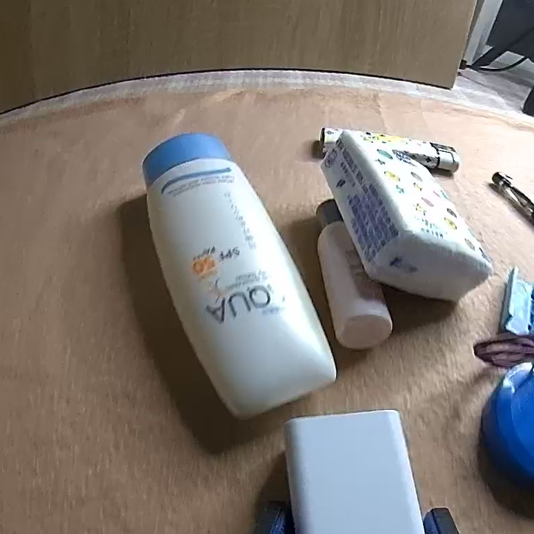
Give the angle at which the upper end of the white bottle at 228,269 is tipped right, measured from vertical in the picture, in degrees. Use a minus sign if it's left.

-20

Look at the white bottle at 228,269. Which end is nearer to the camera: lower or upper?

Lower

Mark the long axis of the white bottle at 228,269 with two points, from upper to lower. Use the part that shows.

181,133 and 281,405

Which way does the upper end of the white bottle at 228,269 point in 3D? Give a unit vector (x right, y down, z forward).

(-0.33, -0.75, 0.58)

